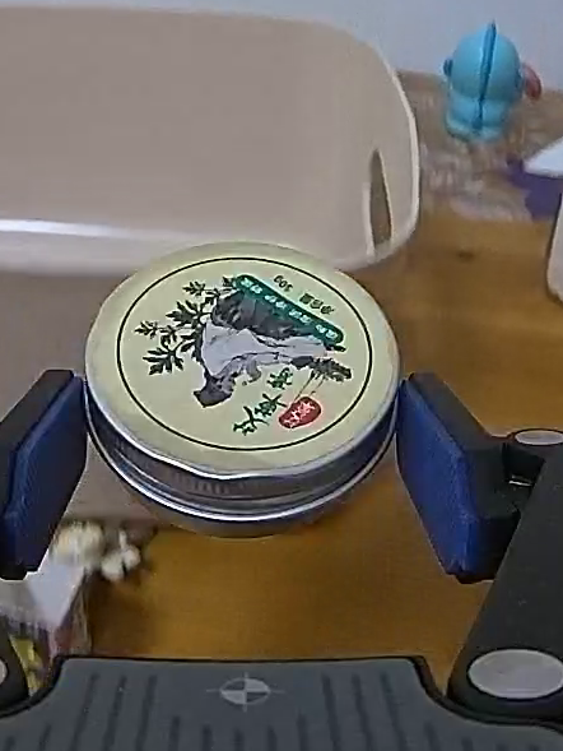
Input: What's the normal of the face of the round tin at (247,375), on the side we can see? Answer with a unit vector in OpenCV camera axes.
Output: [0.01, -0.59, -0.81]
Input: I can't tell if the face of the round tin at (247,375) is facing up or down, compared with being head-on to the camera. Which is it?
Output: Up.
